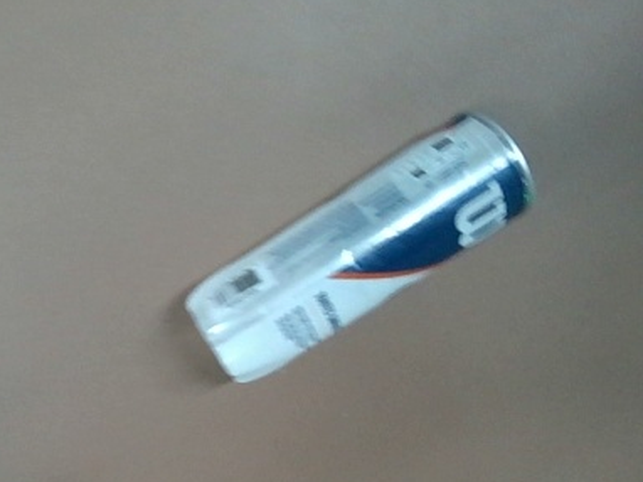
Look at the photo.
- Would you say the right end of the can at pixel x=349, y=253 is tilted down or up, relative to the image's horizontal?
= up
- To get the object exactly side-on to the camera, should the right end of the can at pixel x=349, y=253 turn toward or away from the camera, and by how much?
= turn it 13 degrees toward the camera
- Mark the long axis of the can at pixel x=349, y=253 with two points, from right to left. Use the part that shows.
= x=516, y=144 and x=207, y=346
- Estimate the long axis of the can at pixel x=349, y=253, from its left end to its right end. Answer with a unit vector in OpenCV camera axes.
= x=0.83, y=-0.53, z=0.18
